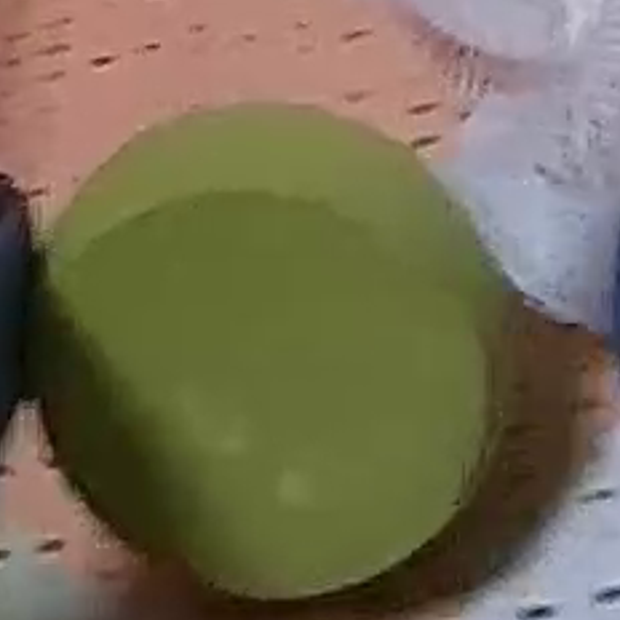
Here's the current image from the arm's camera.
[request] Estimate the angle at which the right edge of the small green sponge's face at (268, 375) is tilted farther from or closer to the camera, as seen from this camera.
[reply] 4° closer
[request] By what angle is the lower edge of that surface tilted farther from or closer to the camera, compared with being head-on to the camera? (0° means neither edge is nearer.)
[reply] 25° farther
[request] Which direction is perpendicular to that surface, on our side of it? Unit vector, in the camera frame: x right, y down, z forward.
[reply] x=-0.04, y=0.39, z=-0.92
